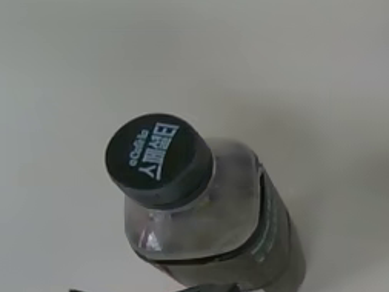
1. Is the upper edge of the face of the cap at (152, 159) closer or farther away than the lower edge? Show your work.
Normal (right, down, forward): x=-0.32, y=-0.49, z=-0.81
Result: farther away
